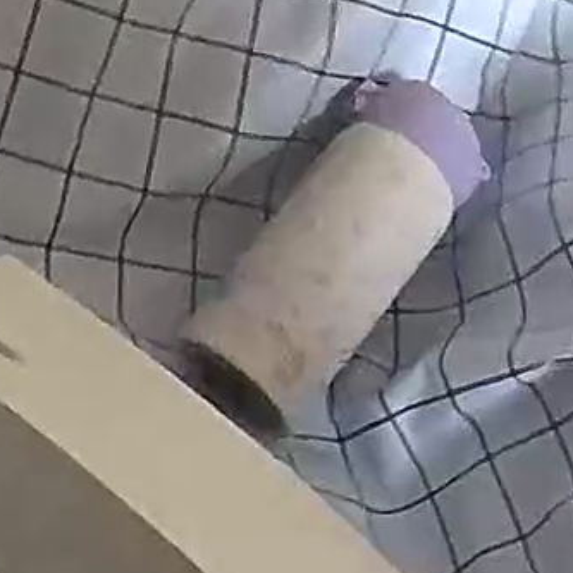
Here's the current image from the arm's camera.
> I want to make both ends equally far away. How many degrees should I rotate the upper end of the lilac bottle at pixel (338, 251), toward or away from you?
turn it toward me by 27°
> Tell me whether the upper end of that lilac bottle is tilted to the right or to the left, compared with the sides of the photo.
to the right
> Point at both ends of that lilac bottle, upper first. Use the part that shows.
(451, 104) and (220, 400)
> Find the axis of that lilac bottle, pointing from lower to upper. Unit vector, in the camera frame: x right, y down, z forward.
x=0.58, y=-0.71, z=0.41
